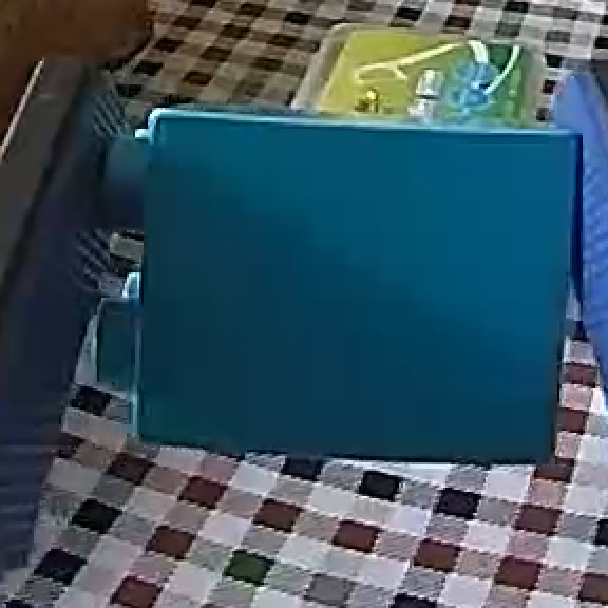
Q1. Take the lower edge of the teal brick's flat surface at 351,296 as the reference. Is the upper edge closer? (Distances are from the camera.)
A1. yes

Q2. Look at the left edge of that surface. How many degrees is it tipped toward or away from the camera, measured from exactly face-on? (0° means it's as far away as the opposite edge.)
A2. 1° away

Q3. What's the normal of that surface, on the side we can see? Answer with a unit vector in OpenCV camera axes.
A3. (-0.05, 0.28, -0.96)

